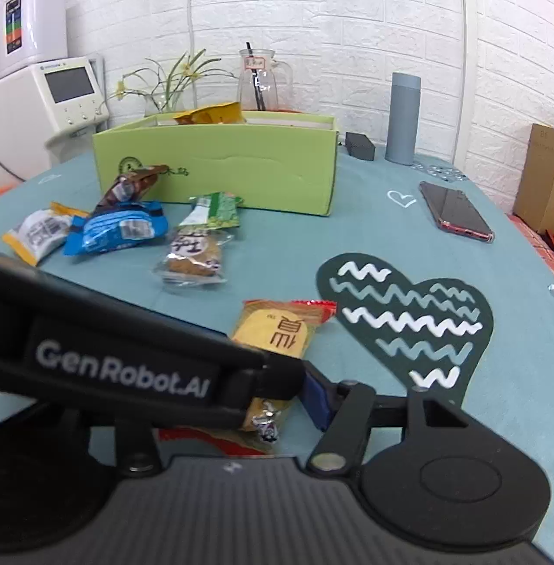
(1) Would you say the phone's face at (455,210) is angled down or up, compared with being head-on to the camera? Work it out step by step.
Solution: Normal (right, down, forward): (0.02, -0.81, -0.59)
Result: up
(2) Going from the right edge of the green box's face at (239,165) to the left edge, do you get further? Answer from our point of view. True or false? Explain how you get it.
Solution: Normal (right, down, forward): (-0.18, 0.57, -0.80)
Result: true
